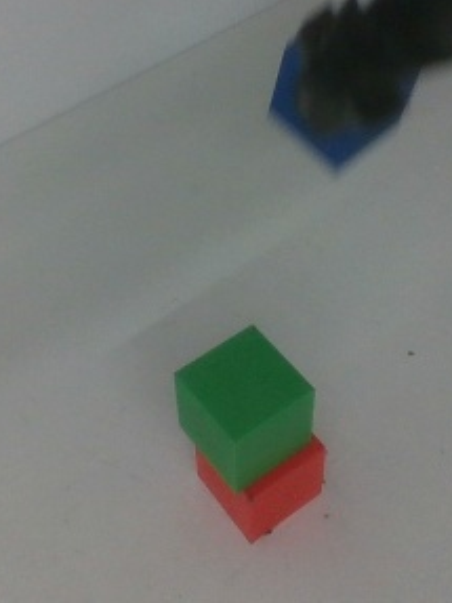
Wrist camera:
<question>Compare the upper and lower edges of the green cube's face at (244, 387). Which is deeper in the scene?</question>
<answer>upper</answer>
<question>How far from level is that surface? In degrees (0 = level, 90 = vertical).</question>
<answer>5 deg</answer>
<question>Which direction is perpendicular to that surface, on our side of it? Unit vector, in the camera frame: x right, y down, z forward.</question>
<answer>(-0.01, -0.55, -0.83)</answer>
